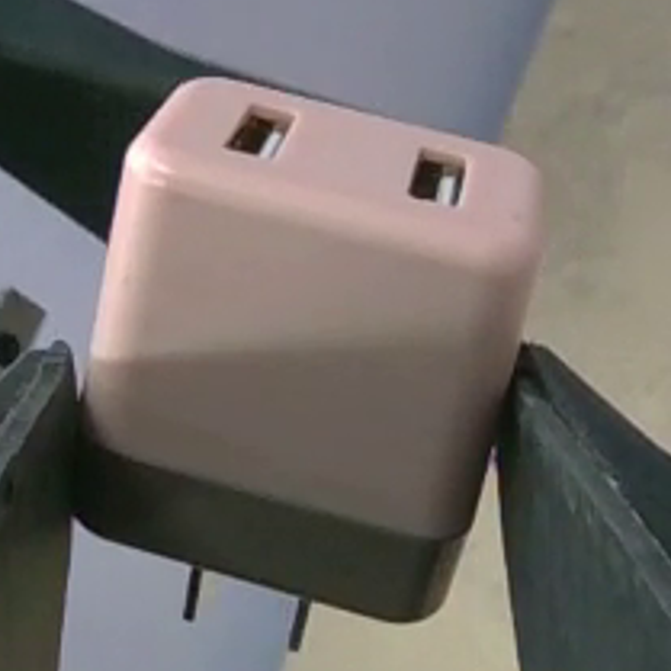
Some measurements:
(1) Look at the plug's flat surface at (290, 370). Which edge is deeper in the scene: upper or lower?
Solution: Lower.
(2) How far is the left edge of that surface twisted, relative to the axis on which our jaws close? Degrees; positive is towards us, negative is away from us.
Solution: -6
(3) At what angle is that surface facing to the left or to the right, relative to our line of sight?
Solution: Left by 7 deg.
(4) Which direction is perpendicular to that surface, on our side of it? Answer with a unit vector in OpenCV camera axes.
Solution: x=-0.09, y=0.44, z=-0.90
